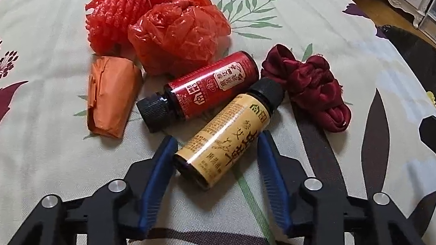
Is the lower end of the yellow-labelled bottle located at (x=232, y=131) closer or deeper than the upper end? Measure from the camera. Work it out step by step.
Ends: lower (x=186, y=178); upper (x=277, y=83)
Axis, upper to lower (right, down, forward): x=-0.65, y=0.64, z=-0.40
Result: Closer
